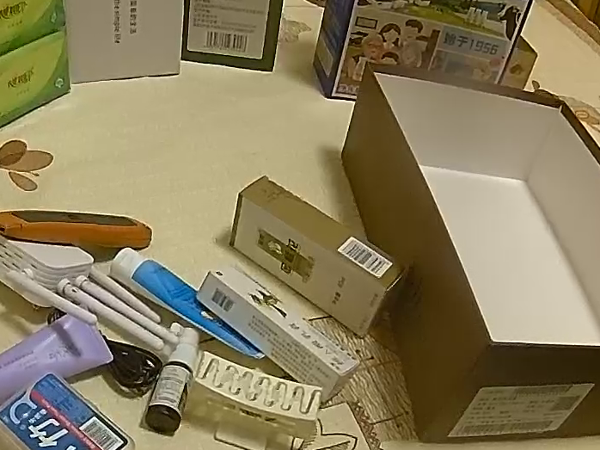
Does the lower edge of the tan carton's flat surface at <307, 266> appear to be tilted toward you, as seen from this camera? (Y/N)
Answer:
N
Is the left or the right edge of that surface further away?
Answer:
Left.
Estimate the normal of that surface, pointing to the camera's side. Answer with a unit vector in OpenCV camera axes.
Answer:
x=-0.54, y=0.43, z=-0.72
